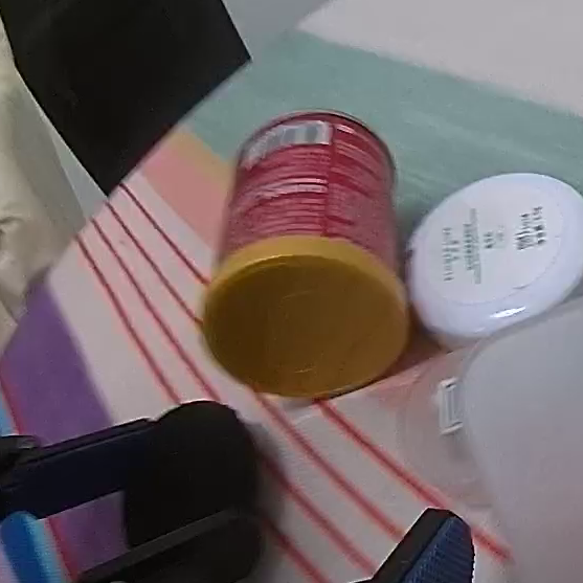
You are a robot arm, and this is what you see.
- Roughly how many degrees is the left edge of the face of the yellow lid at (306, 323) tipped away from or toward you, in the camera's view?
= Away by 3 degrees
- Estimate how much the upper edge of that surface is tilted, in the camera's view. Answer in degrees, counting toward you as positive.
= 48
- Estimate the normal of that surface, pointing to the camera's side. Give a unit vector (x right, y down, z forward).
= [-0.06, 0.71, -0.70]
